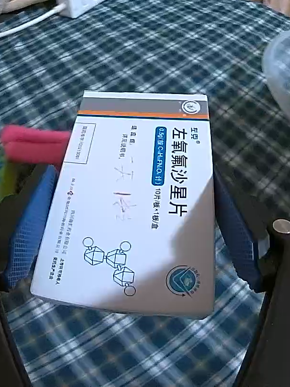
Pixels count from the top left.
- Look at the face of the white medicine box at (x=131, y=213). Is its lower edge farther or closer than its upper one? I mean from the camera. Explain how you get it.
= Normal (right, down, forward): x=-0.03, y=-0.44, z=-0.90
Result: Closer.
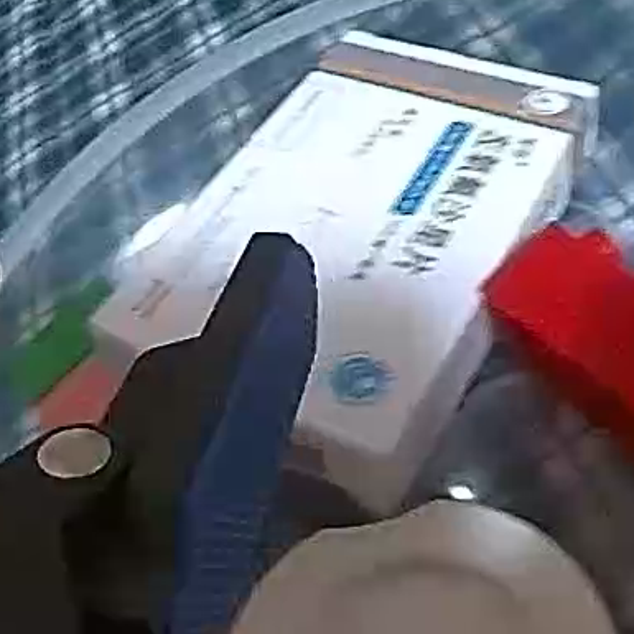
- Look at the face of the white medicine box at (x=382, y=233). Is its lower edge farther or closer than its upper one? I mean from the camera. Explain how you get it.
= Normal (right, down, forward): x=-0.17, y=-0.62, z=-0.77
Result: Closer.
